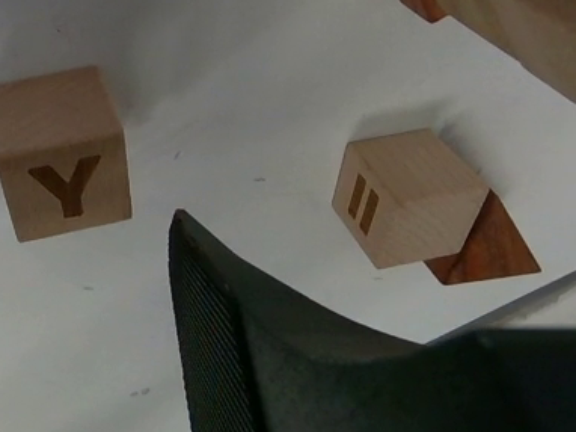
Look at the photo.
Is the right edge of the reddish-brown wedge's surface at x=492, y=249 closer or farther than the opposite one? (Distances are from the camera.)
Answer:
Farther
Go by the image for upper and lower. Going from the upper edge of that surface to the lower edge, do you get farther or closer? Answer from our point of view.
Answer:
Farther
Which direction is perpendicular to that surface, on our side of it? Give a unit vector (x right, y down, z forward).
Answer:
[0.40, 0.67, -0.62]
